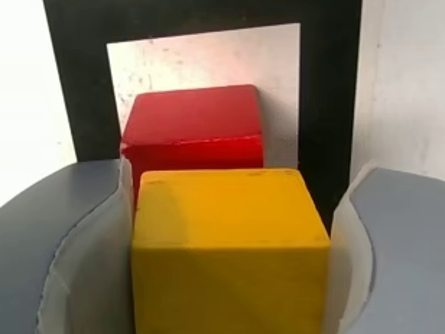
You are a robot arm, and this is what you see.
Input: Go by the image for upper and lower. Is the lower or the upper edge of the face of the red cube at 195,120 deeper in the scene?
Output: upper
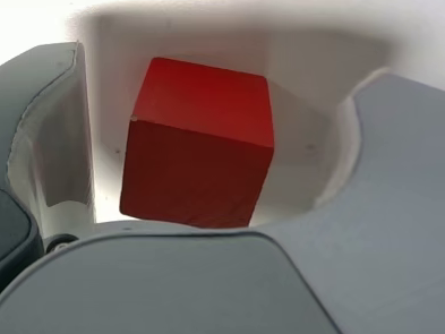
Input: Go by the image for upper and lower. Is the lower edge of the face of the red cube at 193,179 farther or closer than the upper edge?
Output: farther
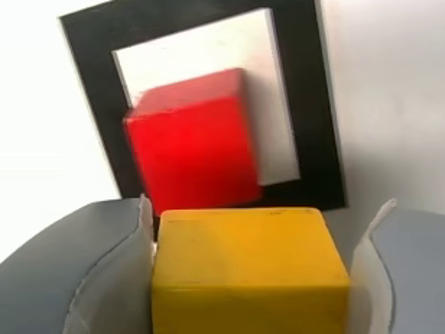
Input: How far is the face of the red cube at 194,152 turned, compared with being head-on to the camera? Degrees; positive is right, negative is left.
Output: -6
